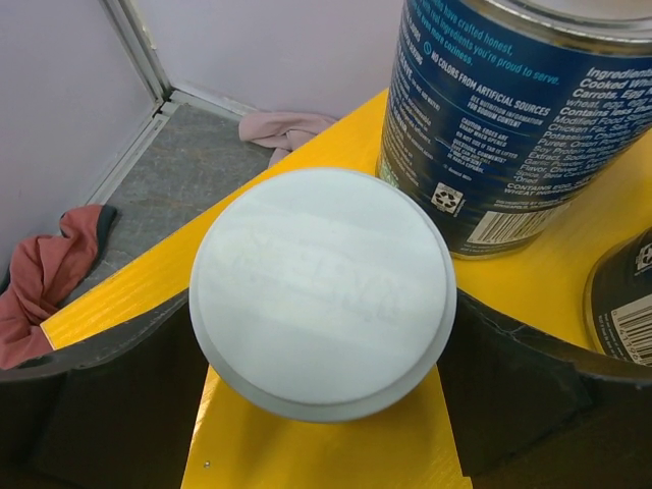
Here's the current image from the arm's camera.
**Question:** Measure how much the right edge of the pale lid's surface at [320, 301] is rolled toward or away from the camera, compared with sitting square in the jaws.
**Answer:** Toward by 1°

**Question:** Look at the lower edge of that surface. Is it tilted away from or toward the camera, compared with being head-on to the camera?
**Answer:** Toward

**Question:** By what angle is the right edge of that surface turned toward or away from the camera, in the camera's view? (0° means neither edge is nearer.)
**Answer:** Toward by 2°

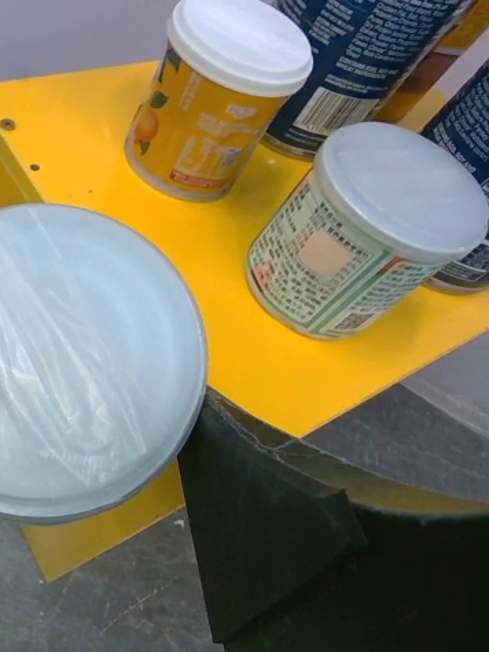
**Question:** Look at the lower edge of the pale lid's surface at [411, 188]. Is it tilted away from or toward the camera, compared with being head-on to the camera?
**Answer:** Toward

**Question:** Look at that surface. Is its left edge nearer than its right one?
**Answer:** Yes

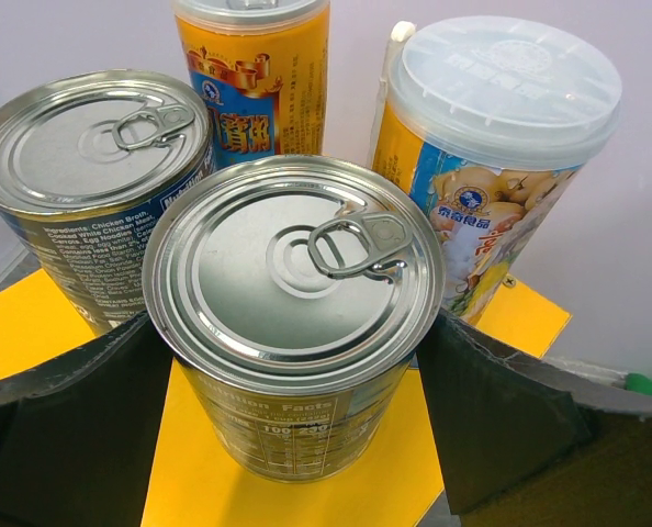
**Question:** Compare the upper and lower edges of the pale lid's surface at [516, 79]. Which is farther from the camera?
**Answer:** Upper

